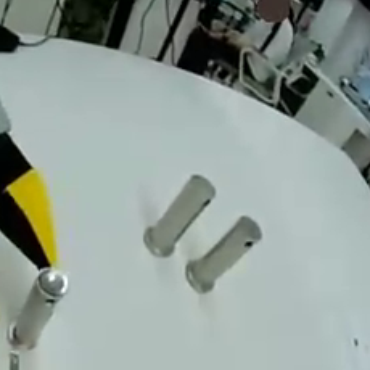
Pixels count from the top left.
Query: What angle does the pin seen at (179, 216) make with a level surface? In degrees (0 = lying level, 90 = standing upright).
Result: 89°.
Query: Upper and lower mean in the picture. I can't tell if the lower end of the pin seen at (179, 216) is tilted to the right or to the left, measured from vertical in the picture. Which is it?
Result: Left.
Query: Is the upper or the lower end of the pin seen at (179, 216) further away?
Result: Lower.
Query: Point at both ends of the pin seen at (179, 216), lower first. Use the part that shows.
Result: (151, 251) and (207, 179)
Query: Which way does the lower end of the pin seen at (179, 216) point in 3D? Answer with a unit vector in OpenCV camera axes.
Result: x=-0.51, y=0.69, z=0.51
